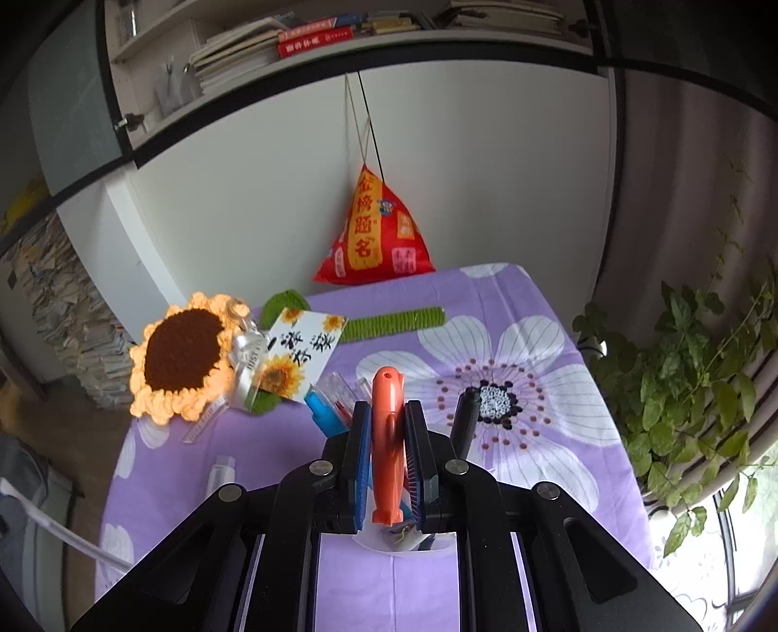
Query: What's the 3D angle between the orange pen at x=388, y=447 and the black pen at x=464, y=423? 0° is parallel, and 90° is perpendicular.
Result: 21°
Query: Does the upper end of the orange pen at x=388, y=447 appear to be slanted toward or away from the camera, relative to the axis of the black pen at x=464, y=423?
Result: away
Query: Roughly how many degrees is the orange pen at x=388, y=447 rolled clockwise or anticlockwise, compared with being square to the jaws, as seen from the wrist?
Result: anticlockwise by 1°
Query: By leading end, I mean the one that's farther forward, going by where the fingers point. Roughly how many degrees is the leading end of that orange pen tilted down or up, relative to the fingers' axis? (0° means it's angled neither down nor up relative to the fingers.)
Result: up by 66°
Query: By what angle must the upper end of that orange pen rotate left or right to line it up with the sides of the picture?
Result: turn it right by 1°
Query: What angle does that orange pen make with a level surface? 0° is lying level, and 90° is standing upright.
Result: 35°
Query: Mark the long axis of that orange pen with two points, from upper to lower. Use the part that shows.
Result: x=387, y=367 and x=389, y=526
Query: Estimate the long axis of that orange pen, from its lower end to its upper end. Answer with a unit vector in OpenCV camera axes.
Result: (-0.02, -0.98, 0.22)
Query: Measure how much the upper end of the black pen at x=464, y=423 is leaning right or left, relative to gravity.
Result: right by 6°
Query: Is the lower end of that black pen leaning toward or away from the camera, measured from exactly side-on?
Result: away
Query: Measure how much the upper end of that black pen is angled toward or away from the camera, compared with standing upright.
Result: away by 35°
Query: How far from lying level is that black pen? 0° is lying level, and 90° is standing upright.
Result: 55°
